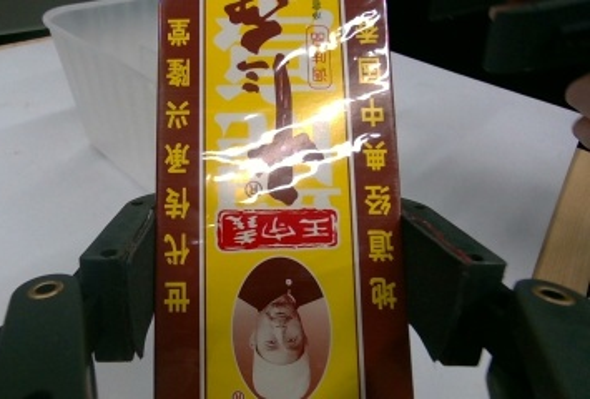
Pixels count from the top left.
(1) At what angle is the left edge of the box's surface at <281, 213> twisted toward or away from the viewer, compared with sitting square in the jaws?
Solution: Away by 2°
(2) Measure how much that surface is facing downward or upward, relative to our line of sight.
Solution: Up by 4°
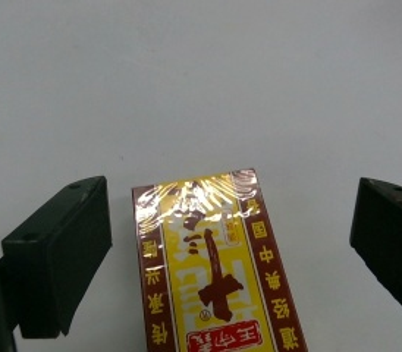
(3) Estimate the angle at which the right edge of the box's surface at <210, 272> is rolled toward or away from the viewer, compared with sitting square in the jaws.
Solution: Toward by 1°
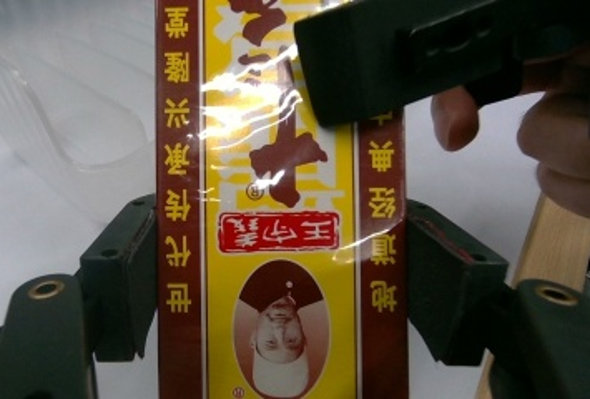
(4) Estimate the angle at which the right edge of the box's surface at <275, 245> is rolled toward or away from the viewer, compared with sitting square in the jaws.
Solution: Toward by 1°
